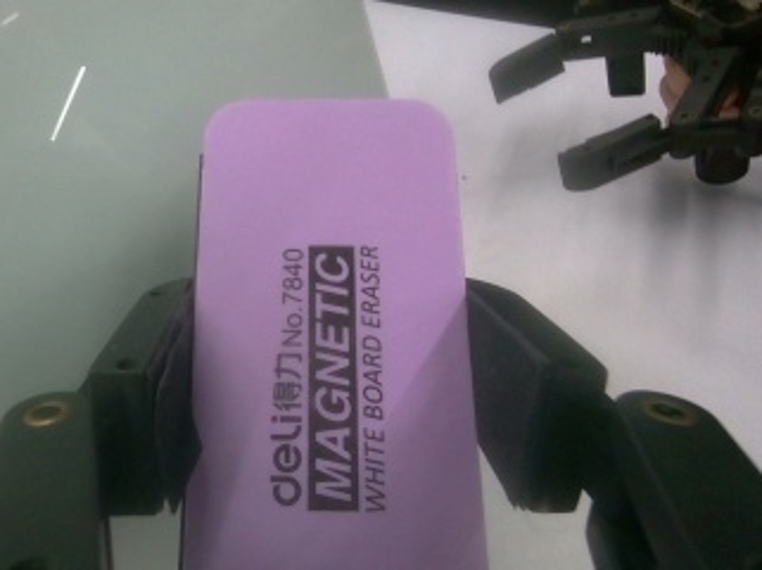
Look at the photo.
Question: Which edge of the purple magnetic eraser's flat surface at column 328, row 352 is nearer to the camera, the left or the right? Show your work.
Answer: Normal (right, down, forward): (0.23, -0.23, -0.94)
Result: The left edge

